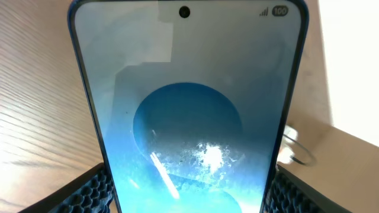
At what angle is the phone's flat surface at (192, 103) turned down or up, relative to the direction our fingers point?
2 deg up

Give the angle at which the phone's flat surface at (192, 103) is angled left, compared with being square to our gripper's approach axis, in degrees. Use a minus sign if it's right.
2

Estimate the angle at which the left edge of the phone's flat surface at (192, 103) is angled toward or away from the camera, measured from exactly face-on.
2 deg away

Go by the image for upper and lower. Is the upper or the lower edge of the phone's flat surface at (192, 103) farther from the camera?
lower

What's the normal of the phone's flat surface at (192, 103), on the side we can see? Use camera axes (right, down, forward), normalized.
[-0.05, 0.41, -0.91]

